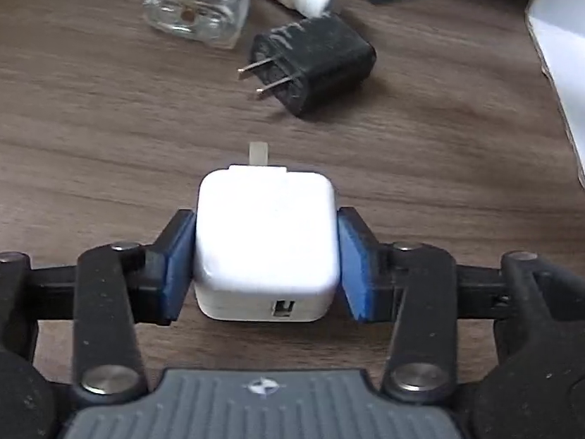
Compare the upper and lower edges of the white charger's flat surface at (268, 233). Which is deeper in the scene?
upper
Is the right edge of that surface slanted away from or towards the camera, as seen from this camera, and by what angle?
away by 2 degrees
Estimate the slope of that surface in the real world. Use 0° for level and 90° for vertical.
12 degrees
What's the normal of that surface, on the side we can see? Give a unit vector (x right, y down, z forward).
(0.06, -0.52, -0.85)
